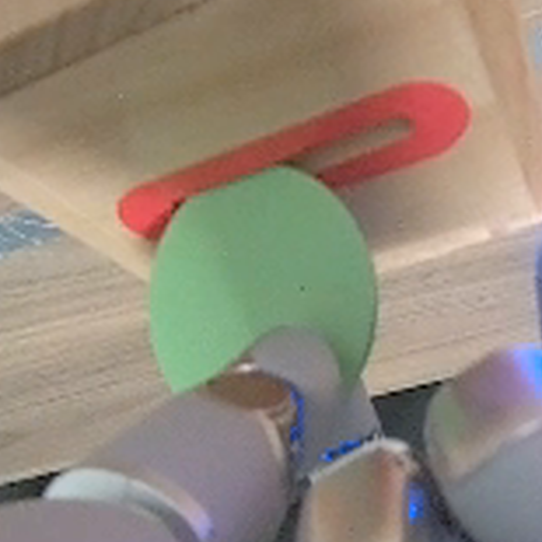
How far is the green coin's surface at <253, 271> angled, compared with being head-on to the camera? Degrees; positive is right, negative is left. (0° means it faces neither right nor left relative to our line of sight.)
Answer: -25
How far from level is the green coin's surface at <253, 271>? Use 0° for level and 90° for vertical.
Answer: 83 deg
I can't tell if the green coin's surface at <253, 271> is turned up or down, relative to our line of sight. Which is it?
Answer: up
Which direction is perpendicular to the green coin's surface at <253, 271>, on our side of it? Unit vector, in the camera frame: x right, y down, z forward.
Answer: x=-0.39, y=-0.26, z=-0.88
